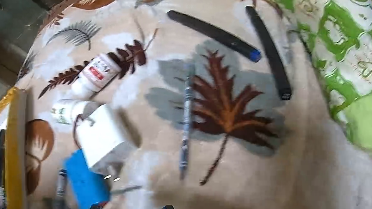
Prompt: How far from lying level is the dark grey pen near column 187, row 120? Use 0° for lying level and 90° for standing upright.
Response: 0°

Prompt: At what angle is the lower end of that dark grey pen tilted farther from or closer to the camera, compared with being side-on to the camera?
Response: Closer to the camera by 29°

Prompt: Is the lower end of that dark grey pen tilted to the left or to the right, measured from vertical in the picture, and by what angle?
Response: To the left by 4°

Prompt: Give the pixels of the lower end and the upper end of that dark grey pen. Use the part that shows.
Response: column 181, row 179 and column 190, row 61

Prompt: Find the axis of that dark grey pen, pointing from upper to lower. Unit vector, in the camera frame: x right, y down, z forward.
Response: x=-0.07, y=0.85, z=-0.52

